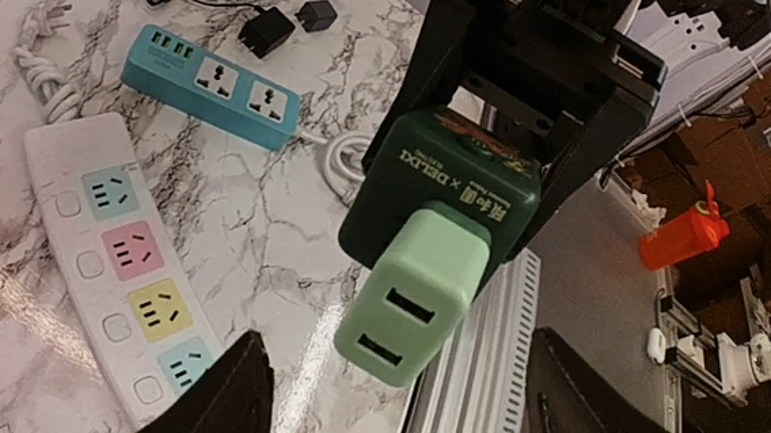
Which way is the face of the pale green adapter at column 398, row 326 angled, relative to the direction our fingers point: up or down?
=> Up
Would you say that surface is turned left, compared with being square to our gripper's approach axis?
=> Yes
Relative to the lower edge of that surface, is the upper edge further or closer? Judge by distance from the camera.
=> Closer
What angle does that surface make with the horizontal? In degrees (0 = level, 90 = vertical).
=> 72 deg
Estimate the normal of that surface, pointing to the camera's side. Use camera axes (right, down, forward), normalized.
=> [-0.33, 0.34, -0.88]
